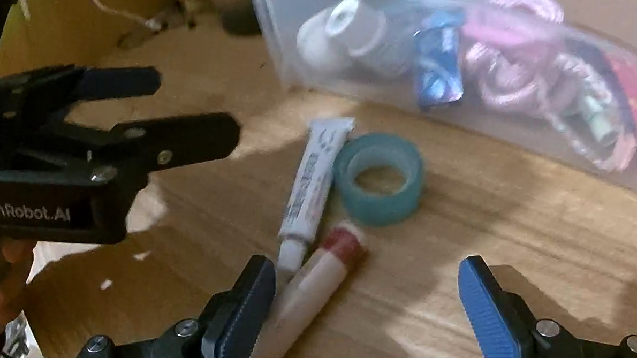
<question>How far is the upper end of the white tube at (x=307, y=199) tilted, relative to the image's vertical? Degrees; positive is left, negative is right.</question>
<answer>-16</answer>
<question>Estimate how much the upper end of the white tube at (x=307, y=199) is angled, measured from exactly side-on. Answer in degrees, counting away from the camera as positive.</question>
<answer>34</answer>
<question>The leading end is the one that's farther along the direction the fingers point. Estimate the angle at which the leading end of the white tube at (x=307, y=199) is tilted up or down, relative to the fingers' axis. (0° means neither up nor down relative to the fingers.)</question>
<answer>37° up</answer>
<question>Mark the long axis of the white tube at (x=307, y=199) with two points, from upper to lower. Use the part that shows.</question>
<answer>(x=335, y=112) and (x=283, y=287)</answer>
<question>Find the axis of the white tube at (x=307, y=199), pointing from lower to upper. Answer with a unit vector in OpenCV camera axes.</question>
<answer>[0.23, -0.78, 0.58]</answer>
